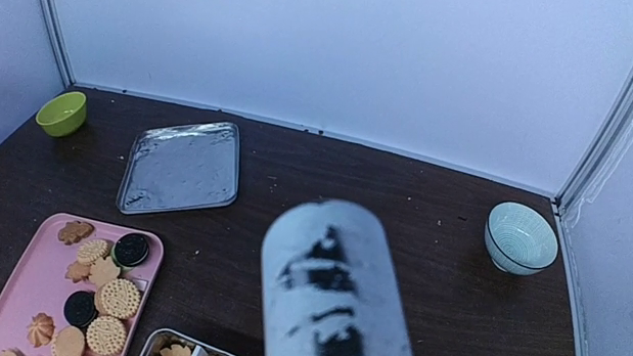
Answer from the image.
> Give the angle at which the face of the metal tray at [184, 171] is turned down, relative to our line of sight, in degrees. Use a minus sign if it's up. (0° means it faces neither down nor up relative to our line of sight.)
-48
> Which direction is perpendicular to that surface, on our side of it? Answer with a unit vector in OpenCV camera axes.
(0.07, -0.72, -0.69)
